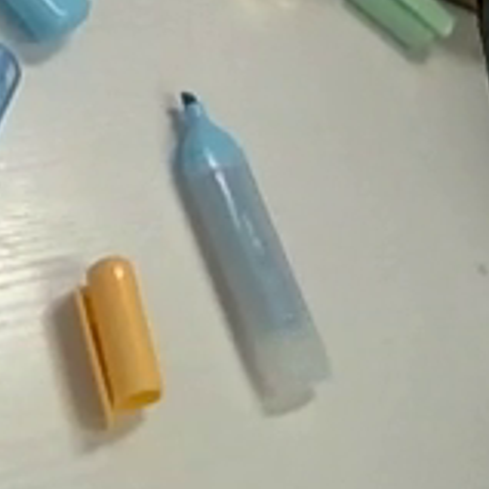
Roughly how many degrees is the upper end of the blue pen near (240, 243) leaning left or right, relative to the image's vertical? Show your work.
Ends: upper (180, 96); lower (304, 402)
Result: Left by 22°
